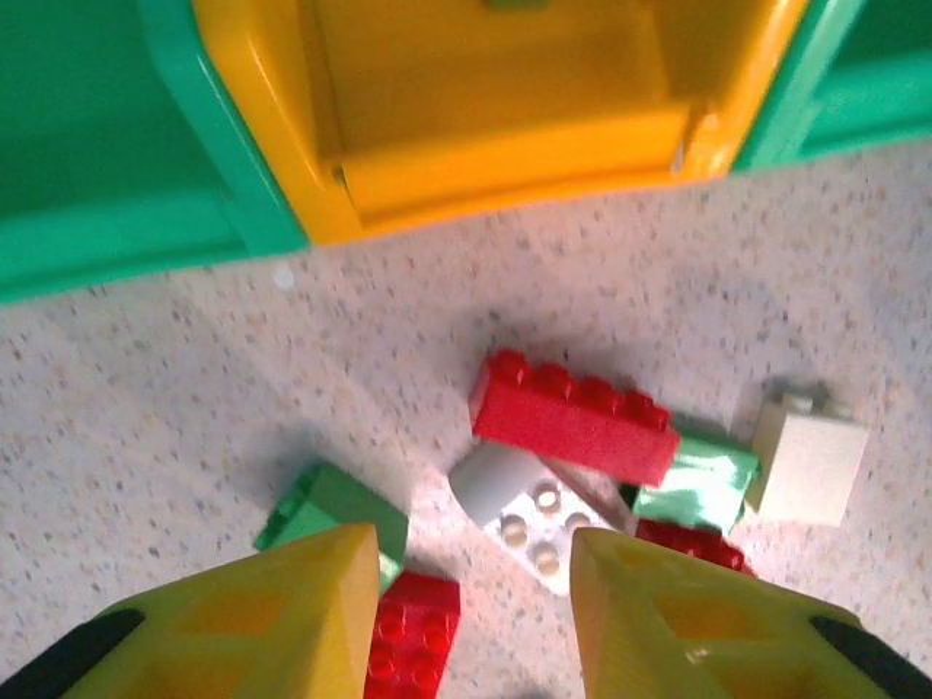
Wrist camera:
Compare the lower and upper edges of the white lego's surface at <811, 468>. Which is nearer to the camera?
upper
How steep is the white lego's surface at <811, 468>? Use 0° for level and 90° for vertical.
1 degree
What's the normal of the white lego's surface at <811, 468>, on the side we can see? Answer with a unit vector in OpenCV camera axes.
[0.04, 0.20, -0.98]
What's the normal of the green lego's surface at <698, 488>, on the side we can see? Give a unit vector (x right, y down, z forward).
[0.06, 0.27, -0.96]
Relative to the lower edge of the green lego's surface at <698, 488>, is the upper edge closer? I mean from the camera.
yes
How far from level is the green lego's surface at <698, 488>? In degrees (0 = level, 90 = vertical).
3 degrees
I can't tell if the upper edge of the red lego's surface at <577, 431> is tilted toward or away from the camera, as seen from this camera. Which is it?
toward
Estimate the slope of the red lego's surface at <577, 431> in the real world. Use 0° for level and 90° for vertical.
1 degree
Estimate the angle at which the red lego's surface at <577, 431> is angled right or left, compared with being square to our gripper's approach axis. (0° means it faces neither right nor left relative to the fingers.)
right by 3 degrees
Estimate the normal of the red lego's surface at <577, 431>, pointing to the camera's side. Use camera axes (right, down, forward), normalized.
[0.03, 0.20, -0.98]
